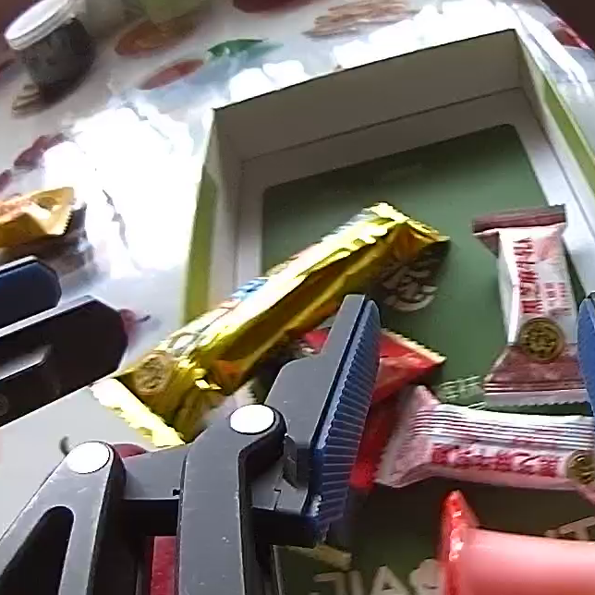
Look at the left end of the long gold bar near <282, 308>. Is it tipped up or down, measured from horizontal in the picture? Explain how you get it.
Ends: left <141, 411>; right <424, 204>
Result: down
